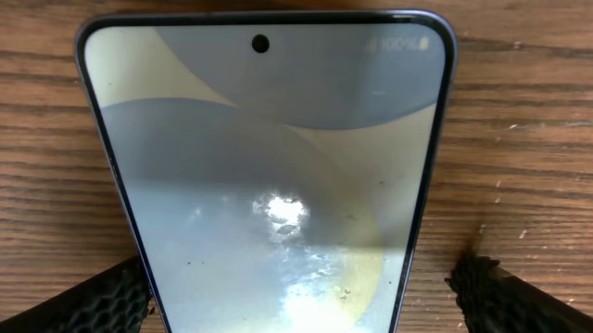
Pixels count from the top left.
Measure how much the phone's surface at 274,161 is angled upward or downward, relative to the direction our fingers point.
Down by 1°
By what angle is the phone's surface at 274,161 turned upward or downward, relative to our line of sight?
Down by 26°
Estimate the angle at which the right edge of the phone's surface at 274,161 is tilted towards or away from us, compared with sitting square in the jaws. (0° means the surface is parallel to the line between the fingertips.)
Away by 1°
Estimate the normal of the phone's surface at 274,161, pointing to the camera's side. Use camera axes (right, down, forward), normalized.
[0.00, 0.45, -0.89]
